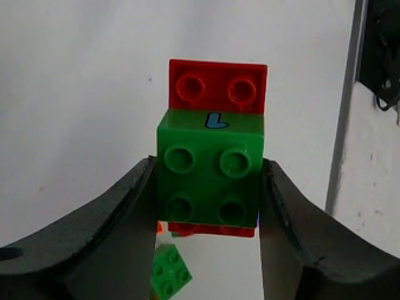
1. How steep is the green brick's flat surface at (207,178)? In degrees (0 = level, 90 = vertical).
50°
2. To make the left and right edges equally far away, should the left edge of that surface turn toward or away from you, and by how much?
turn it 5° toward me
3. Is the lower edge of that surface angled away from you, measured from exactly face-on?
yes
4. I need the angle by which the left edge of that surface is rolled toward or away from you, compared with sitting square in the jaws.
2° away
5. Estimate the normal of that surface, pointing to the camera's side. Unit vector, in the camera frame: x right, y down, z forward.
(-0.09, 0.35, -0.93)
